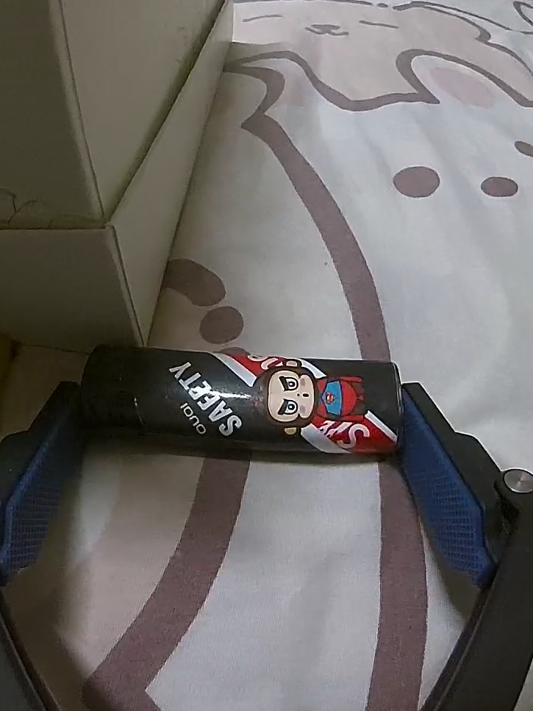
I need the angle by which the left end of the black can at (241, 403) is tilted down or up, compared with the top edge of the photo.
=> Up by 5 degrees
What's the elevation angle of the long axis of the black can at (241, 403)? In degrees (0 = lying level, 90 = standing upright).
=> 0 degrees
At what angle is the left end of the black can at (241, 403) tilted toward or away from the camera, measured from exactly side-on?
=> Away by 4 degrees
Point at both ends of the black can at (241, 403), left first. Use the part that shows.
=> (81, 383) and (402, 410)
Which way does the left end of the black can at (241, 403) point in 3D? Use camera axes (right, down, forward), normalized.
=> (-1.00, -0.07, 0.02)
